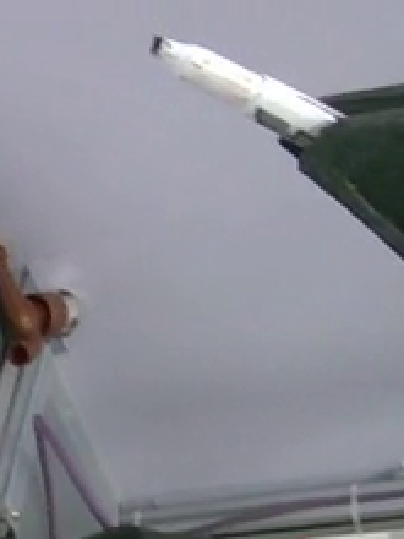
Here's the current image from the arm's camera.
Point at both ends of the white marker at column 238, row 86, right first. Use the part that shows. column 329, row 131 and column 152, row 41
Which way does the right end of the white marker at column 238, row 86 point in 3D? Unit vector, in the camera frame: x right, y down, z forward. (0.77, 0.46, 0.44)
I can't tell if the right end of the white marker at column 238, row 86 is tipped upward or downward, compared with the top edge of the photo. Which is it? downward
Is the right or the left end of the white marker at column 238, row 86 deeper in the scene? the right end
